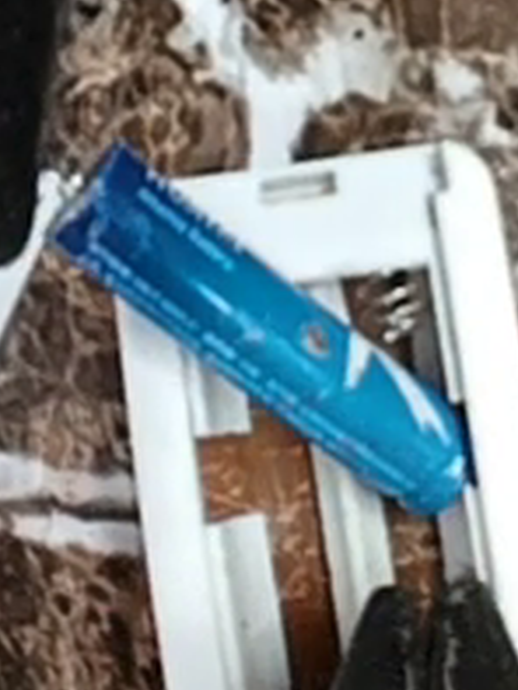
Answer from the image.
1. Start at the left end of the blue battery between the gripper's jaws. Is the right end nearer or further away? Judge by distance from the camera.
Further away
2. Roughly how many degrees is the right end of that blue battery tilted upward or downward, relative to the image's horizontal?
Downward by 39 degrees
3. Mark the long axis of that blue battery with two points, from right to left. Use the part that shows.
column 463, row 488 and column 83, row 183
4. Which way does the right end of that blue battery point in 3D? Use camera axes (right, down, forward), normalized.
x=0.76, y=0.62, z=0.18
